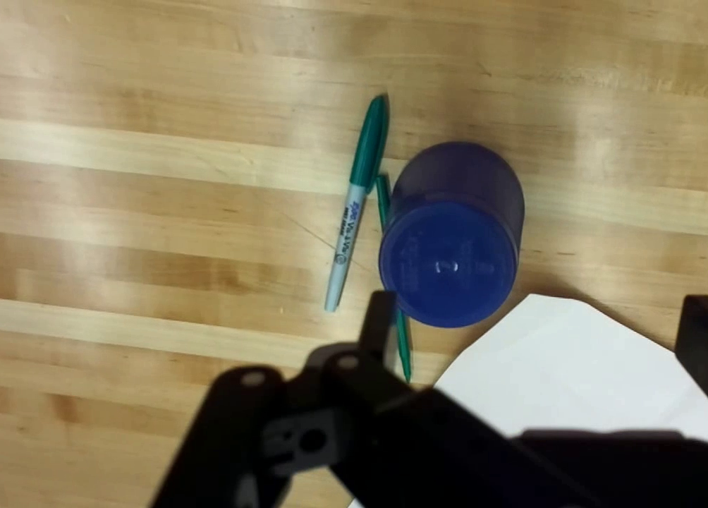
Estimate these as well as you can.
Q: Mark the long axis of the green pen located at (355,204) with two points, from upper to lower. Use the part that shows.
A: (382,94) and (328,311)
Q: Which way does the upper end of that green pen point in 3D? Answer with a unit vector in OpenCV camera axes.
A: [0.22, -0.88, -0.43]
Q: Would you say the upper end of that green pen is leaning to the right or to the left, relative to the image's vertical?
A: to the right
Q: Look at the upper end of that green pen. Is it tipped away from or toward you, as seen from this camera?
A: toward me
